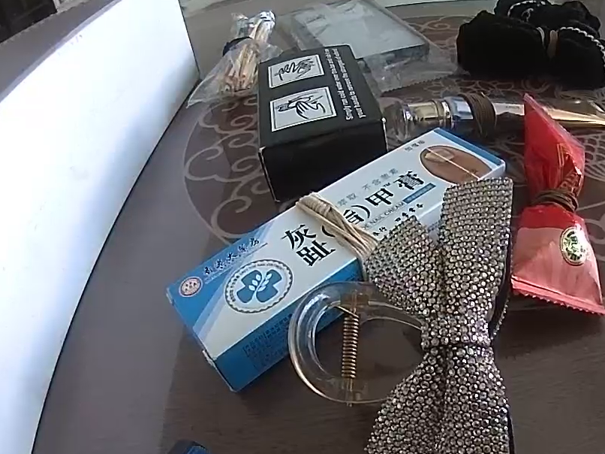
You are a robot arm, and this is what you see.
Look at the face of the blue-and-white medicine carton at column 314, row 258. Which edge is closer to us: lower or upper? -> The lower edge.
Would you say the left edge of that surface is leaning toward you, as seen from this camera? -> No.
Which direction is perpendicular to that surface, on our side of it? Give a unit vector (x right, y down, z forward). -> [-0.20, -0.73, -0.65]
